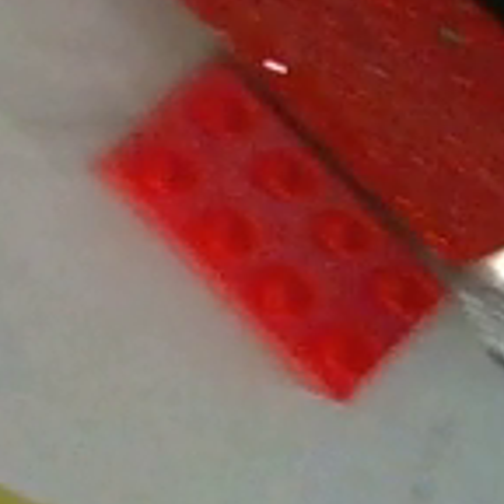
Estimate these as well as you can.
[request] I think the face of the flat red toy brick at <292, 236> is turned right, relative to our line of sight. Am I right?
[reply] yep
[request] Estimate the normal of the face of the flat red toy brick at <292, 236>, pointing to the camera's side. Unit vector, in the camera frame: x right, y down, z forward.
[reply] x=0.25, y=0.13, z=-0.96
